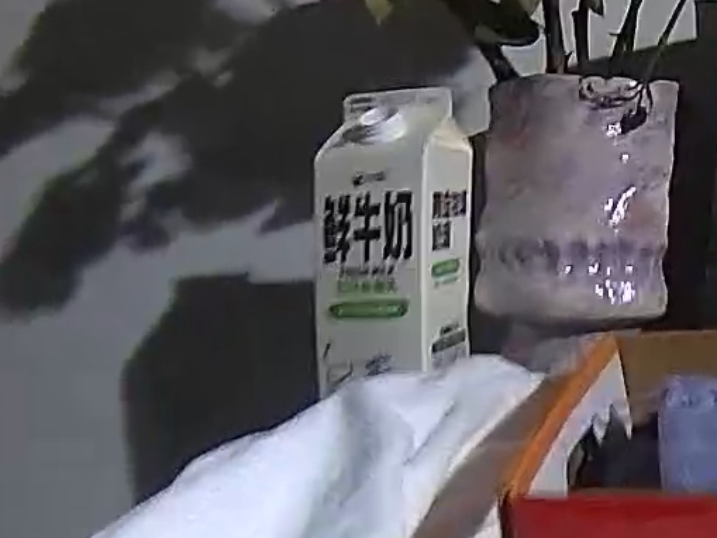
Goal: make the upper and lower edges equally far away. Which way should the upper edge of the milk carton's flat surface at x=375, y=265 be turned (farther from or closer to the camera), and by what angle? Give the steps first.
Normal (right, down, forward): x=-0.43, y=0.07, z=-0.90
Result: turn it 4° farther from the camera
